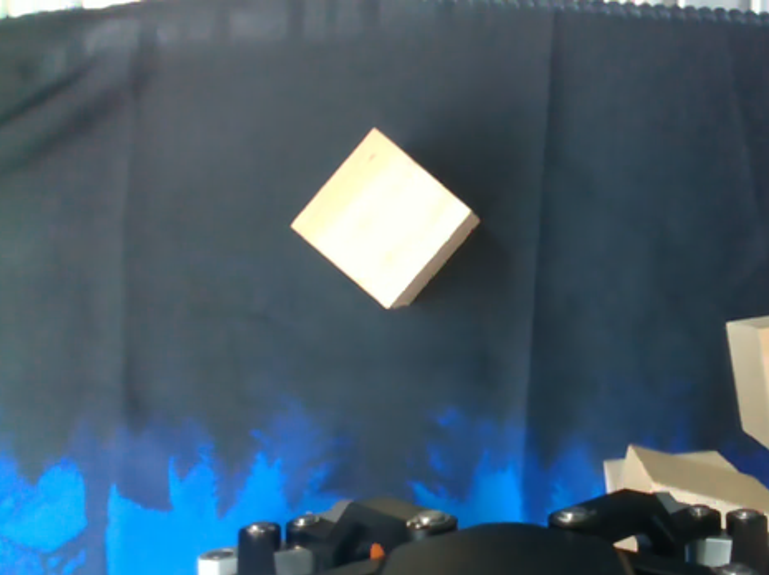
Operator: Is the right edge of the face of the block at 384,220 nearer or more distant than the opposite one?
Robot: Nearer.
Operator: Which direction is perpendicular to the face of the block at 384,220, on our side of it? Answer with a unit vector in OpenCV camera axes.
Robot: [-0.18, 0.02, -0.98]
